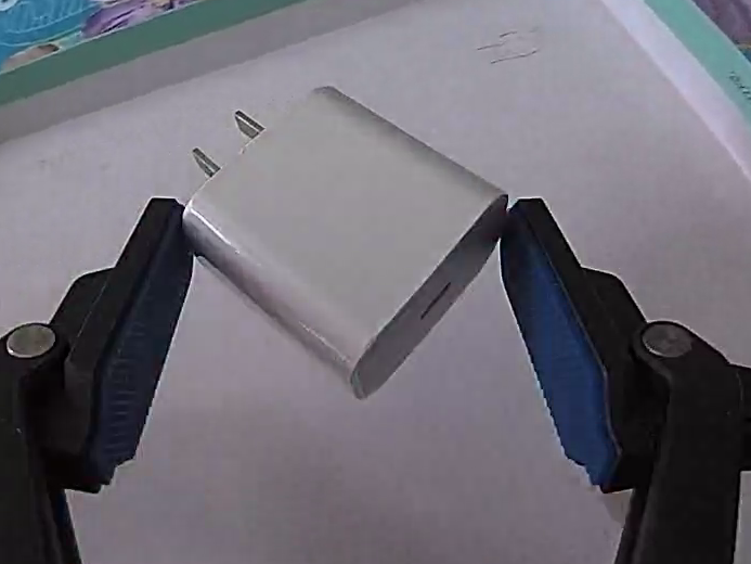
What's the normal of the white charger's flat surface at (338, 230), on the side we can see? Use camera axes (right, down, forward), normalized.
(-0.10, -0.25, -0.96)
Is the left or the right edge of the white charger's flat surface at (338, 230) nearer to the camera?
Right.
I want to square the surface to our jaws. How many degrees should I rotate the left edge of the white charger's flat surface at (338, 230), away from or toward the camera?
Turn it toward the camera by 9°.
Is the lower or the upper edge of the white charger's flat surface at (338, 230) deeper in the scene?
Upper.
